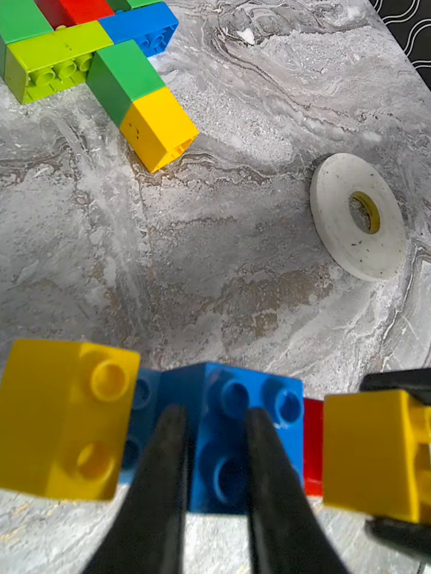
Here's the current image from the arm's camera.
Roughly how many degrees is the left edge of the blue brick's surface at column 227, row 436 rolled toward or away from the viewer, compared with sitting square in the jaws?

toward the viewer by 23°

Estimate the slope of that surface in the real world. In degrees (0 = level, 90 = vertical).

8°

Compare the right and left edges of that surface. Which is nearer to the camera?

the left edge

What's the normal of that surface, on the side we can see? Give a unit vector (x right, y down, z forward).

[0.38, -0.31, -0.87]

